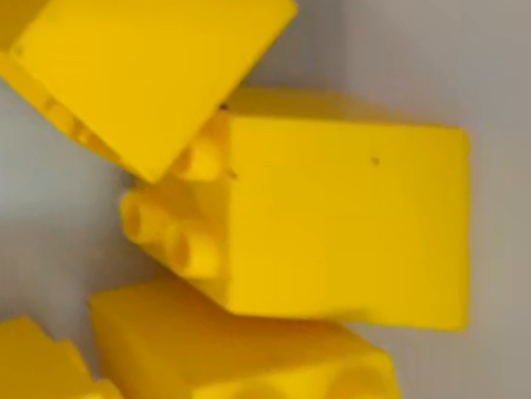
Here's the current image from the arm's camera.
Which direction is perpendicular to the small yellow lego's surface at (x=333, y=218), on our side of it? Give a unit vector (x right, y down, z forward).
(0.51, 0.23, -0.83)
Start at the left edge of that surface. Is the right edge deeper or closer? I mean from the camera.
Deeper.
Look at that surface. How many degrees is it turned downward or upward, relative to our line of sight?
Down by 17 degrees.
